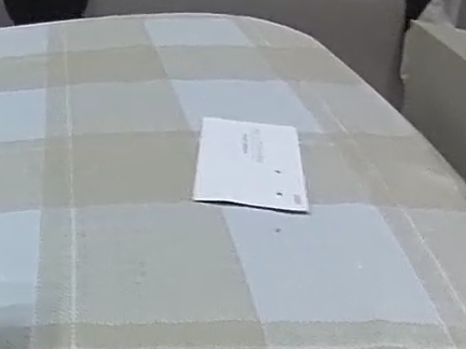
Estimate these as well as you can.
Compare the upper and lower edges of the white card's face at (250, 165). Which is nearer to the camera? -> the lower edge
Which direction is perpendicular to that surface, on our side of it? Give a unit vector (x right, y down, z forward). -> (0.06, -0.89, -0.46)
